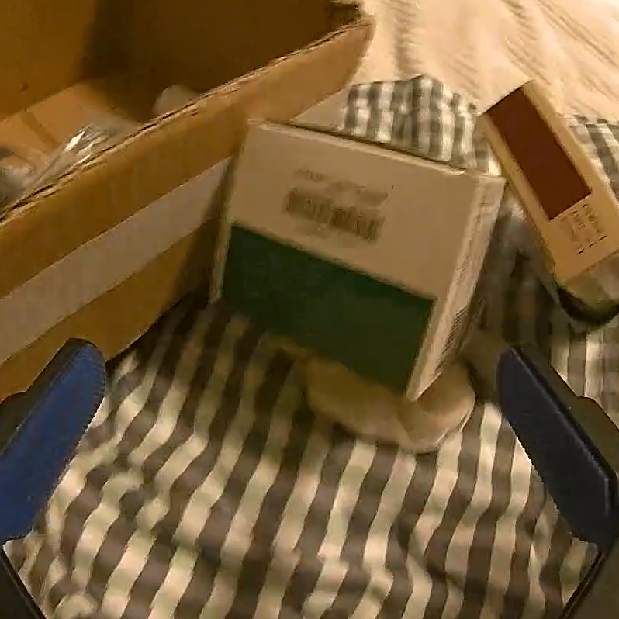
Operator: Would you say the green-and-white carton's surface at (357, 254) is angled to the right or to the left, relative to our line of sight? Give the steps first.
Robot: Normal (right, down, forward): [-0.54, 0.22, -0.81]
Result: To the left
